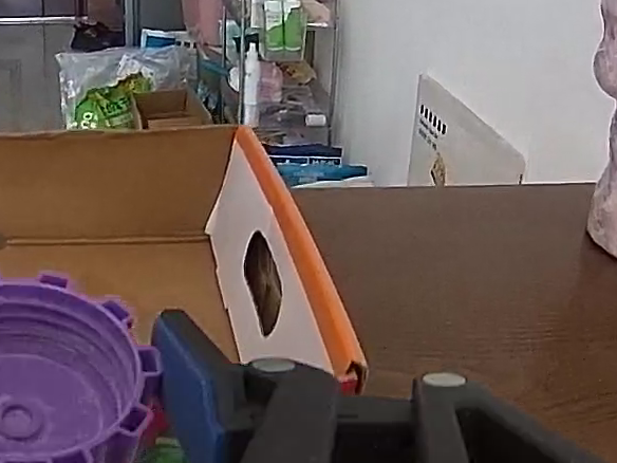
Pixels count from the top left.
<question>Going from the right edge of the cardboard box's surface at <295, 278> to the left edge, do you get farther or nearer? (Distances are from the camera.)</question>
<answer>farther</answer>
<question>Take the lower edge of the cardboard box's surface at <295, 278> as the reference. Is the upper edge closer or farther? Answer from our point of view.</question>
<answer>farther</answer>
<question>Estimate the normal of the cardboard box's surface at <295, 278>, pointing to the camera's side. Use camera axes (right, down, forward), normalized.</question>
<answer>[-0.92, -0.18, -0.34]</answer>
